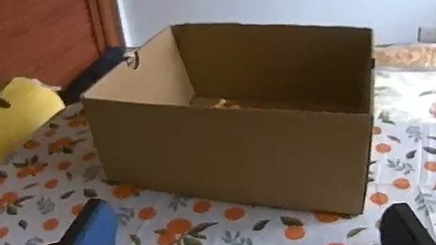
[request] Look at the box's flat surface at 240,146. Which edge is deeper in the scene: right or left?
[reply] left
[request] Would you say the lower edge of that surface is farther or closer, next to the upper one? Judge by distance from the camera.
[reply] farther
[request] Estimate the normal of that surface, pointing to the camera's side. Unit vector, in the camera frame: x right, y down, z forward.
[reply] x=-0.32, y=0.56, z=-0.77
